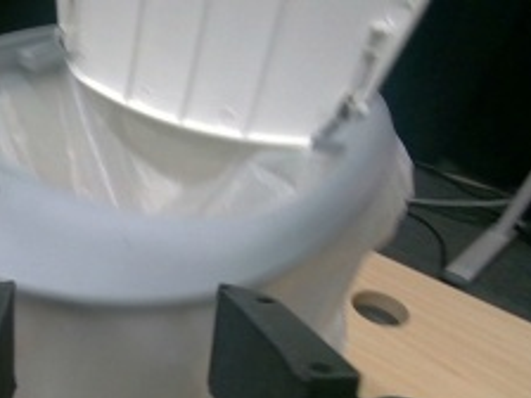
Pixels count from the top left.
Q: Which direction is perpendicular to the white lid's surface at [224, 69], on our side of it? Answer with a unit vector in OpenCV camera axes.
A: (-0.35, 0.27, -0.90)
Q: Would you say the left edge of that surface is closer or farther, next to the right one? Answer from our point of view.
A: Farther.
